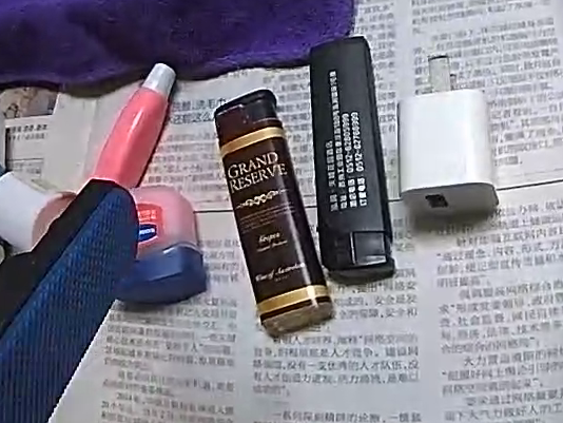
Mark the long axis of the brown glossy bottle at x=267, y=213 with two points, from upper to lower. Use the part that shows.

x=241, y=93 and x=298, y=331

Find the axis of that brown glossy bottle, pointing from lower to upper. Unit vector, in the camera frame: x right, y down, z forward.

x=-0.21, y=-0.90, z=0.37

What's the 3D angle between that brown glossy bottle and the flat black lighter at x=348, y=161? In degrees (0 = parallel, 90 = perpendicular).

11 degrees

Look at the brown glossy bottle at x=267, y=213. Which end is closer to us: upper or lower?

lower

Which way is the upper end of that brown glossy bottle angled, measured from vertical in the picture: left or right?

left

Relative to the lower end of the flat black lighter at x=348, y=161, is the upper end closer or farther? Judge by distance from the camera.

farther

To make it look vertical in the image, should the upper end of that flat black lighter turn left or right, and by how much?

turn it right by 5 degrees

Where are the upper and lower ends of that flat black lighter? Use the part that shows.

x=339, y=37 and x=359, y=283

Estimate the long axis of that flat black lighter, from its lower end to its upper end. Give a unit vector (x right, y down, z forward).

x=-0.03, y=-0.95, z=0.32

